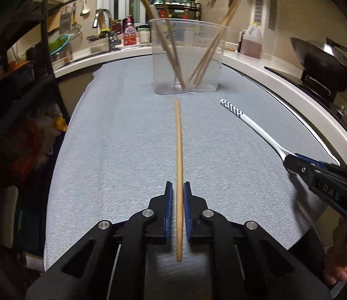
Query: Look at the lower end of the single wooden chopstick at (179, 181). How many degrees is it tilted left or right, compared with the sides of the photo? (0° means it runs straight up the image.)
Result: Right by 1 degree.
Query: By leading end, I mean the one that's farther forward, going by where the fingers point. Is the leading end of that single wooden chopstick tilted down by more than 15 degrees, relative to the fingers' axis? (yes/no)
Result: No.
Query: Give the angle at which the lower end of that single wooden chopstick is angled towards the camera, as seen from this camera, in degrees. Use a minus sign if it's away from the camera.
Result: 47
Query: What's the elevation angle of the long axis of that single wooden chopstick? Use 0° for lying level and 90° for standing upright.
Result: 1 degree.
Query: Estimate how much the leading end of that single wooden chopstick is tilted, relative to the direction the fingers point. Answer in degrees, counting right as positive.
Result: 0
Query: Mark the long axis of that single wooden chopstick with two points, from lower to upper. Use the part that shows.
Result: (180, 261) and (178, 99)
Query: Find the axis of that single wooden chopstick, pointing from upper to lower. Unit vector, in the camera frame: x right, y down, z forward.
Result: x=-0.02, y=0.71, z=-0.70
